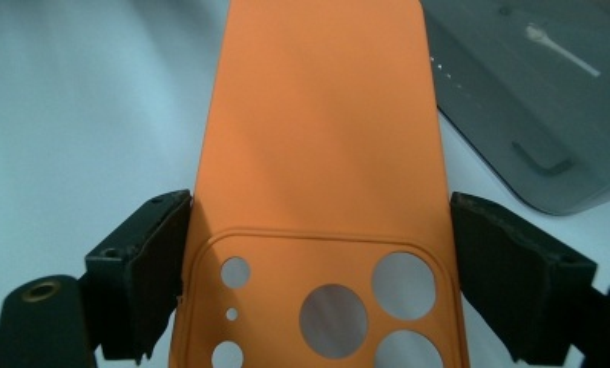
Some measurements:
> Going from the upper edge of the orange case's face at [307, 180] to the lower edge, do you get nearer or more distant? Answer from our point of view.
Nearer
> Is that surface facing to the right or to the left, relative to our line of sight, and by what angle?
Right by 4 deg
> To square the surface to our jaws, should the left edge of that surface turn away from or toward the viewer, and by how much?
Turn it toward the viewer by 1 deg
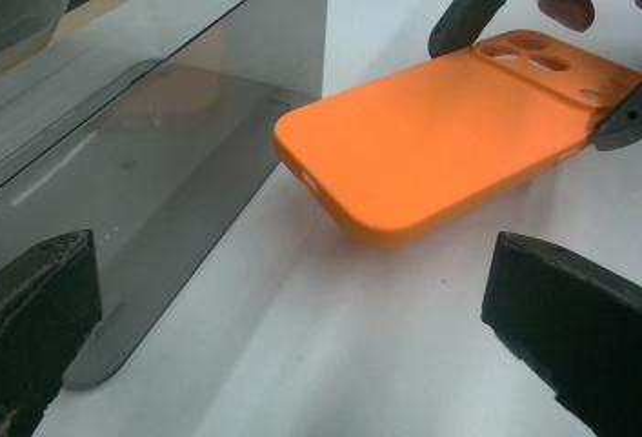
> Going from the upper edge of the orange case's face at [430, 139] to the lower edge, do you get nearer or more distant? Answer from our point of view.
Nearer
